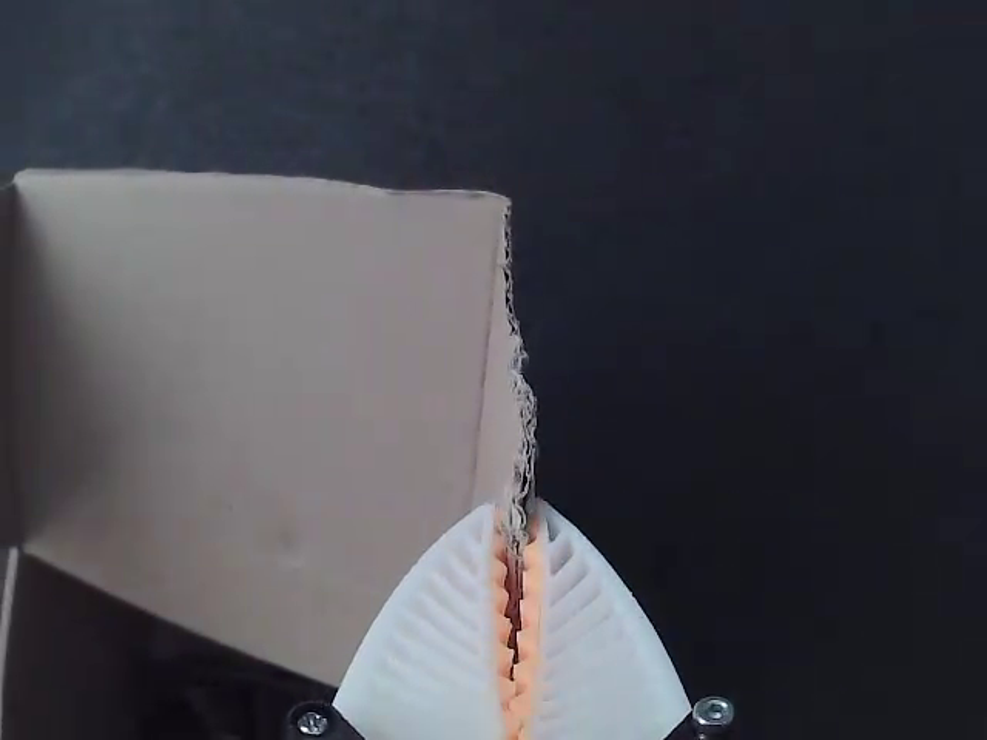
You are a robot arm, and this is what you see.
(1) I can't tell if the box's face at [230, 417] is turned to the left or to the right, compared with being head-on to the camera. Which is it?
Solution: to the left
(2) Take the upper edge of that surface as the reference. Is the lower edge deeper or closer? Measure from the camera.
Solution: deeper
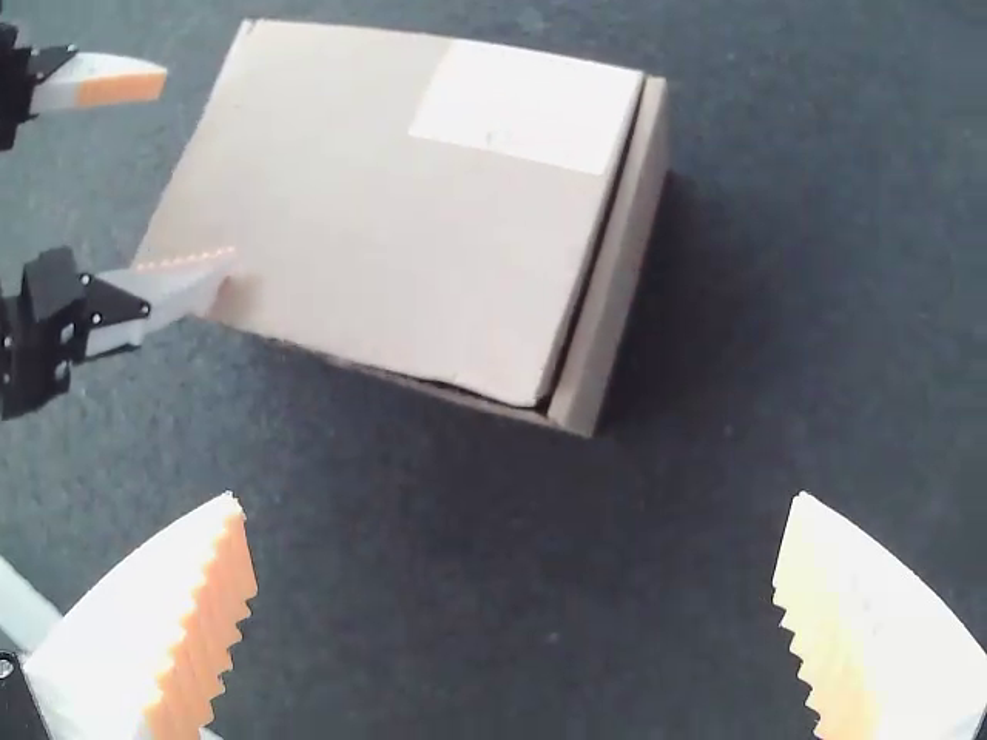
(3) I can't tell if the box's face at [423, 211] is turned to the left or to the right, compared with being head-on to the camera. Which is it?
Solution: to the left
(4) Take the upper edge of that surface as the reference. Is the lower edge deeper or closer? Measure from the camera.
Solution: closer
